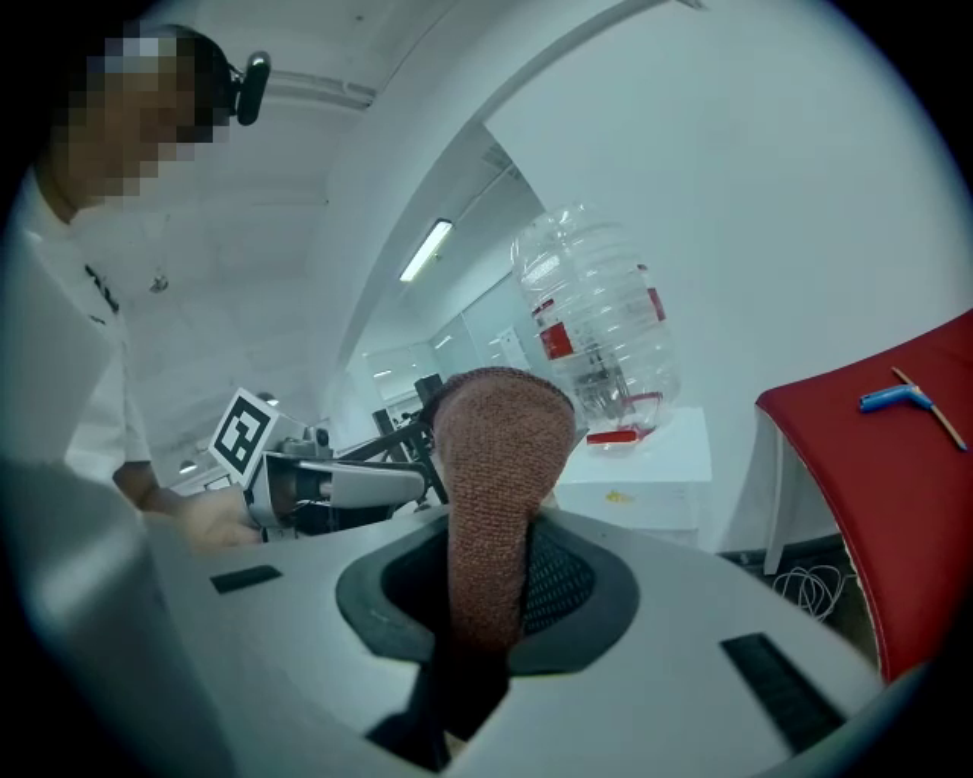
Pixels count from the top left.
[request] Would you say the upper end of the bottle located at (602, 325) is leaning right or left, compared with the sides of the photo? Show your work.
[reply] Ends: upper (547, 212); lower (640, 441)
Result: Left
